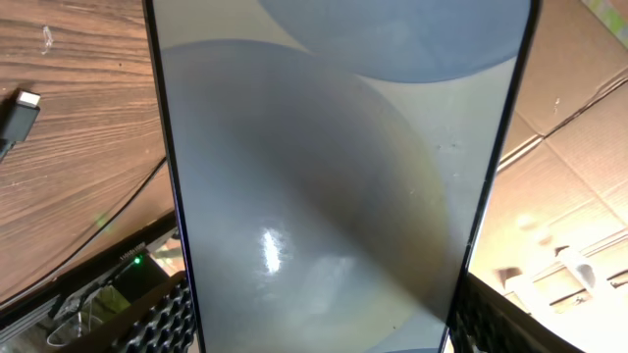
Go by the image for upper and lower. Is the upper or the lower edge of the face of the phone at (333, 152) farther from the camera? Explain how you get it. Normal (right, down, forward): (-0.04, 0.39, -0.92)
Result: Lower.
